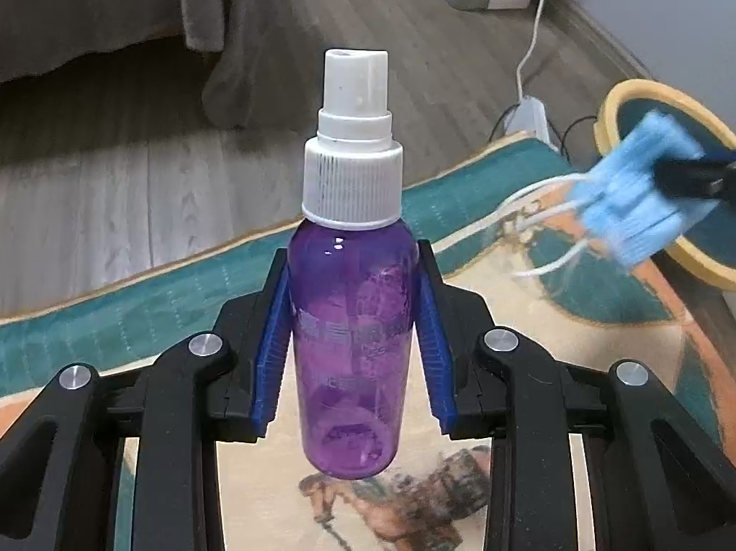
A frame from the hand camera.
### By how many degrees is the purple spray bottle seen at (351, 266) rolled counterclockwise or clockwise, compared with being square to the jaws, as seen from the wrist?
CW by 1°

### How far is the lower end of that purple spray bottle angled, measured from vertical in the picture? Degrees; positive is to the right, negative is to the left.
-1

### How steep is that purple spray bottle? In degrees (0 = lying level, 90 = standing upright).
40°

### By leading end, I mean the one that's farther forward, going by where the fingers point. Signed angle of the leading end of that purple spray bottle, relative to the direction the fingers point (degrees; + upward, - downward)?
73

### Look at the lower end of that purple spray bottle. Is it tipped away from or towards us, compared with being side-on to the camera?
away

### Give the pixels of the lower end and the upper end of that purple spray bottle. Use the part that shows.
(346, 478) and (357, 50)

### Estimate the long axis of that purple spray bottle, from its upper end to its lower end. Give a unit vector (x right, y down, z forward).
x=-0.03, y=0.97, z=0.25

